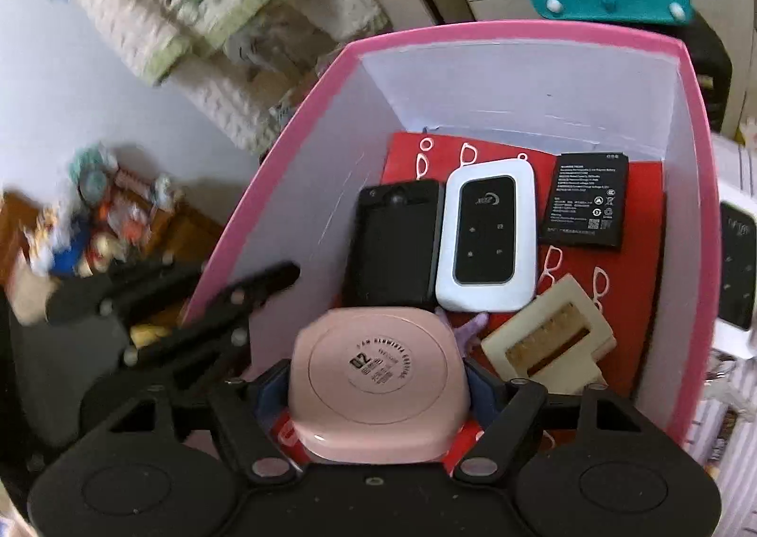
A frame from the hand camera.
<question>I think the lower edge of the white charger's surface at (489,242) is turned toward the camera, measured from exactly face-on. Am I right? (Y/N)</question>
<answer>Y</answer>
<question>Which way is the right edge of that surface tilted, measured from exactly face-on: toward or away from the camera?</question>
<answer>toward the camera</answer>
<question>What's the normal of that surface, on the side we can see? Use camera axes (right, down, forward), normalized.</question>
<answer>x=-0.53, y=-0.36, z=-0.77</answer>
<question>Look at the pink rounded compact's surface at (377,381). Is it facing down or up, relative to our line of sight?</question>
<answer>up</answer>
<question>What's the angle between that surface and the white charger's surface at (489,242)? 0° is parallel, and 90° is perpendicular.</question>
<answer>37°</answer>
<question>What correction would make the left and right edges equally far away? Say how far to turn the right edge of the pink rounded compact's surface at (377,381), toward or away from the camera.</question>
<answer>turn it away from the camera by 1°</answer>
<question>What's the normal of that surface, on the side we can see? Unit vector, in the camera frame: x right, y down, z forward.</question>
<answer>x=-0.02, y=-0.73, z=-0.69</answer>
